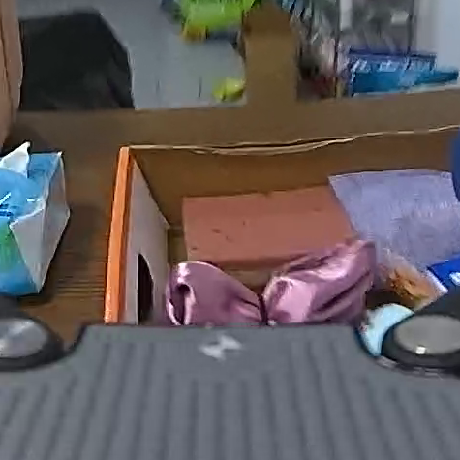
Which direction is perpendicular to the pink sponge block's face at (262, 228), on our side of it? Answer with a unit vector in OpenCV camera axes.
(0.01, -0.80, -0.60)
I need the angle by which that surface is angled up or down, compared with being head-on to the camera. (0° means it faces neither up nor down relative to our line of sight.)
54° up
